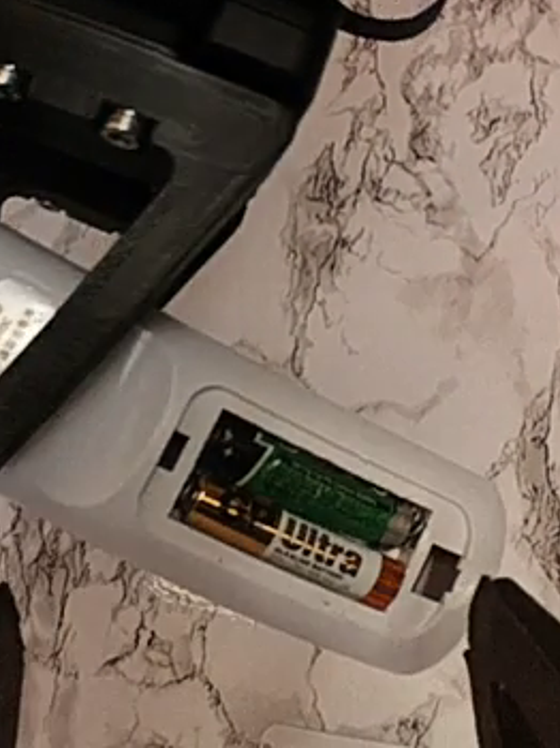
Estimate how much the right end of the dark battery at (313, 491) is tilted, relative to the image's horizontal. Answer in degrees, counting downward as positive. 24
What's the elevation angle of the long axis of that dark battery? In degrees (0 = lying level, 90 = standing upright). 37°
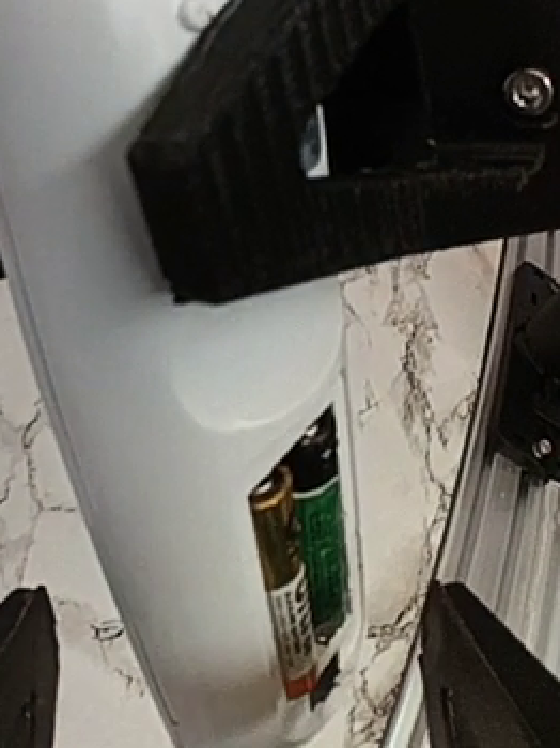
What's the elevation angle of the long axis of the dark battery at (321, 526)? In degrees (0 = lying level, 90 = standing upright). 51°
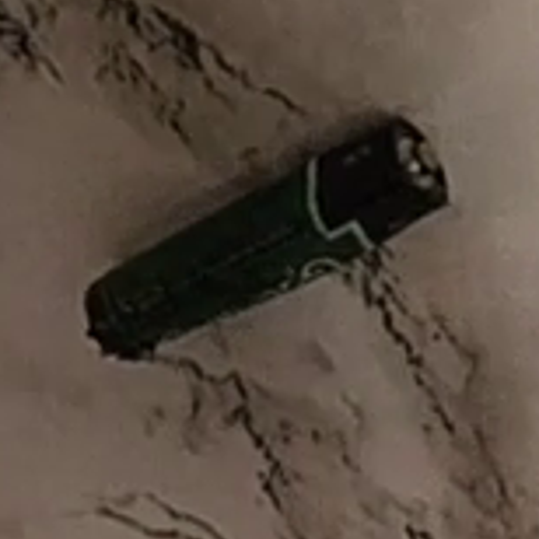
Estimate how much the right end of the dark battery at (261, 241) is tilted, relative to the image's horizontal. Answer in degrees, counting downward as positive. -27
